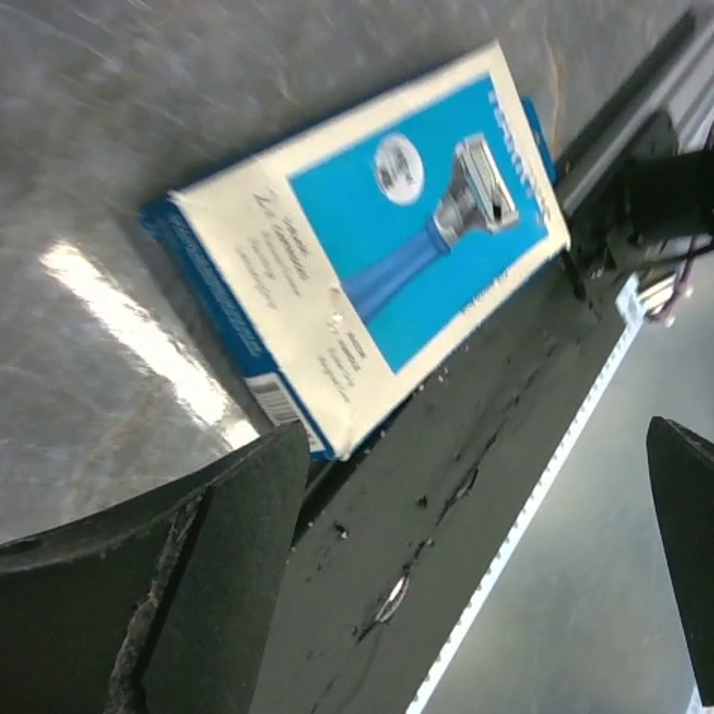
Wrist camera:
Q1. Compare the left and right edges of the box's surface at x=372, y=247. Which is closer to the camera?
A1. left

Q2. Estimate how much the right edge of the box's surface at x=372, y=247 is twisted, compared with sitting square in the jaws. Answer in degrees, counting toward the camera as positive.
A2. -48

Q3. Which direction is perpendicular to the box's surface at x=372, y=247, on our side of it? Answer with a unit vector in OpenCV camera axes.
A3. (0.59, 0.02, -0.81)

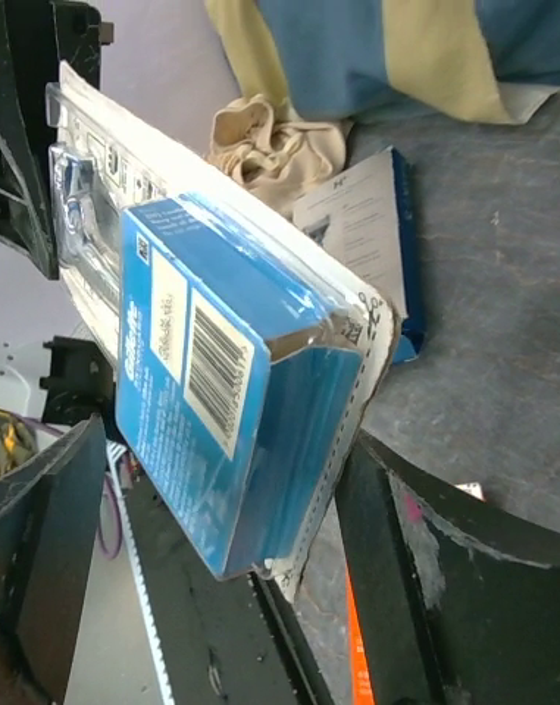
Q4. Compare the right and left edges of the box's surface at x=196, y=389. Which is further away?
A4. left

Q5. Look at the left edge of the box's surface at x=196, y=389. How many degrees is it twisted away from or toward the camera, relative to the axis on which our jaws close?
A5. 57° away

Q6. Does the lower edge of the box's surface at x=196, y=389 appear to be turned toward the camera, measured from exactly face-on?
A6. no

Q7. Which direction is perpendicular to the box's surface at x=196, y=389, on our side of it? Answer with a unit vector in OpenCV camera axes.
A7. (-0.78, 0.25, -0.57)

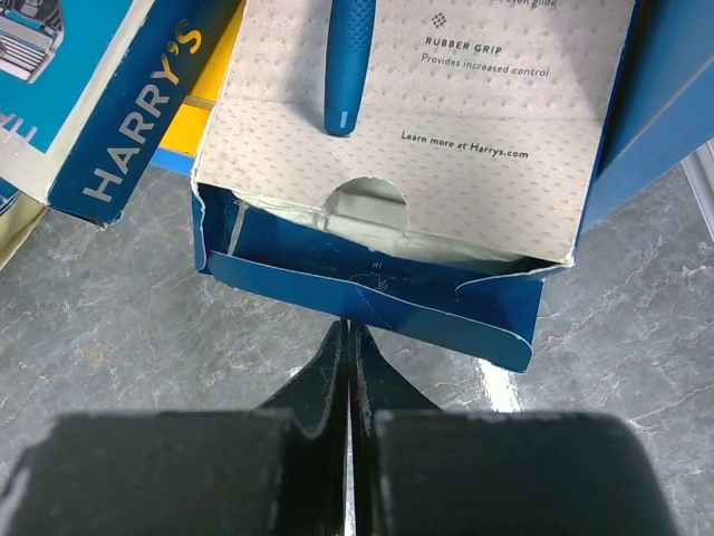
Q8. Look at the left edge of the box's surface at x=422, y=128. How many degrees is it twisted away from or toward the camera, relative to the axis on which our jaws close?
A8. 14° away

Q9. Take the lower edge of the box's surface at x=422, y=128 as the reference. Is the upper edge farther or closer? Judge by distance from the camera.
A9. farther

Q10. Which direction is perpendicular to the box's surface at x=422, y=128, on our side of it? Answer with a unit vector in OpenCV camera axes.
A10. (-0.24, -0.10, -0.96)

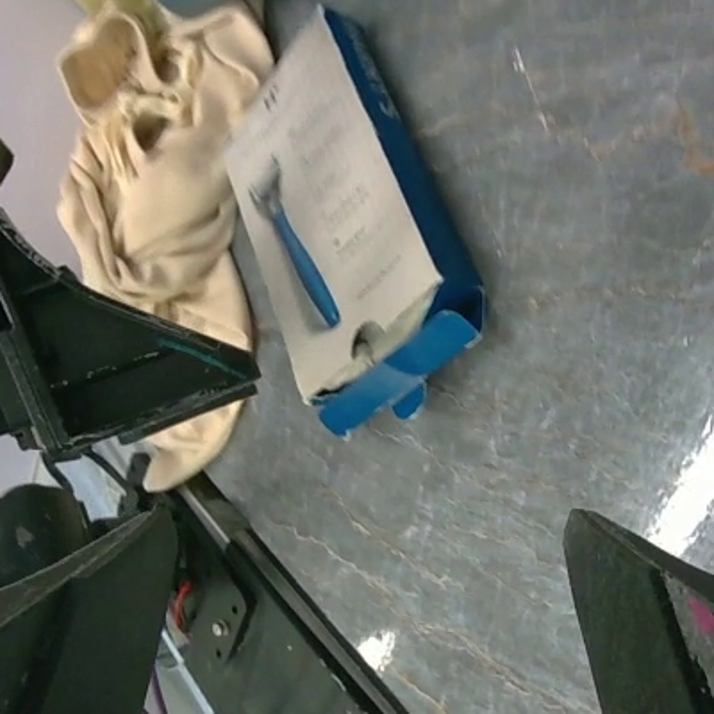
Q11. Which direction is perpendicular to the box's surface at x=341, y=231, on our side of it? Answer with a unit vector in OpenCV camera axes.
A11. (-0.72, -0.07, -0.69)

